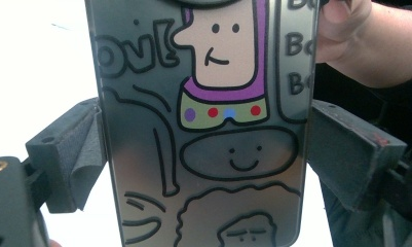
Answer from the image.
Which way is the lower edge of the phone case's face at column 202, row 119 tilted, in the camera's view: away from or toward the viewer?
away

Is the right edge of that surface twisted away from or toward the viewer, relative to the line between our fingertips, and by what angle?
5° away

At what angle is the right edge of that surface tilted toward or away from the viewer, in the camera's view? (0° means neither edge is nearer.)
7° away

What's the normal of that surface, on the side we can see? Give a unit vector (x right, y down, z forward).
(0.14, 0.24, -0.96)

